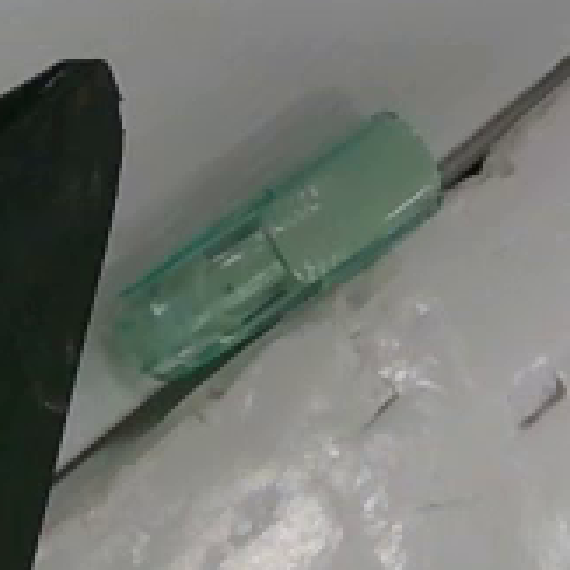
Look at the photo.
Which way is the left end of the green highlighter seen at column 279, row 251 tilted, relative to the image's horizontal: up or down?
Down
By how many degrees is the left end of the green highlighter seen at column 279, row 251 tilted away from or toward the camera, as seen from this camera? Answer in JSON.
{"direction": "toward", "degrees": 29}
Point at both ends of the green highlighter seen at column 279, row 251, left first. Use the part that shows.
column 122, row 358 and column 427, row 149
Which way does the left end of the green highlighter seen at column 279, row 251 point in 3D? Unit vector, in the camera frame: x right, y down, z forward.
(-0.73, 0.50, -0.47)
